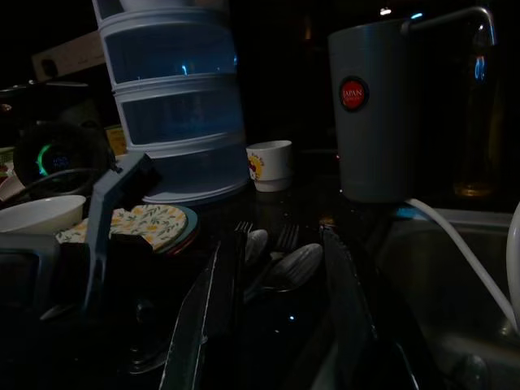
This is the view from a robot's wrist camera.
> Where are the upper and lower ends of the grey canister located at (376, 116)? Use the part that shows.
(373, 22) and (379, 202)
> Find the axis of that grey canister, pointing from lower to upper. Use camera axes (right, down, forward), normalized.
(-0.15, -0.92, -0.36)
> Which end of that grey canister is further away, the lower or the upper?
Lower
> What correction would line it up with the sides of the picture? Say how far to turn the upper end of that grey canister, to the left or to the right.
Turn it right by 2°
